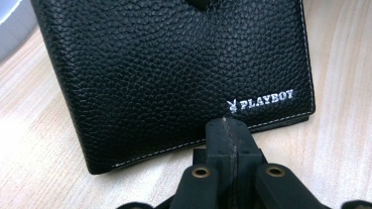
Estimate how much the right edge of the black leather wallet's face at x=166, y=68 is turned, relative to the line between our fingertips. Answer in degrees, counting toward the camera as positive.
-10
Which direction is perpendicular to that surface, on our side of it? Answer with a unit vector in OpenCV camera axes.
x=0.07, y=0.10, z=-0.99
